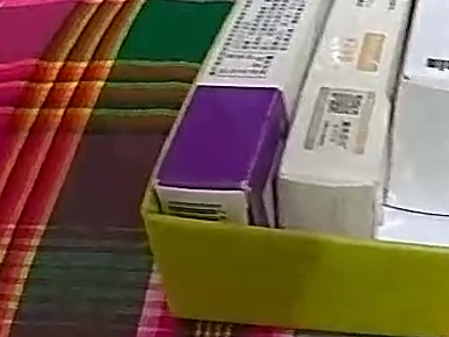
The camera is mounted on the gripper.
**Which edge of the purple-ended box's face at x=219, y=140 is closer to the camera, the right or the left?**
the right edge

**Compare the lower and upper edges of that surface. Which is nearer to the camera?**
the lower edge

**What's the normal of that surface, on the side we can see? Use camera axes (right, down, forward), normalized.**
(-0.16, -0.71, -0.68)

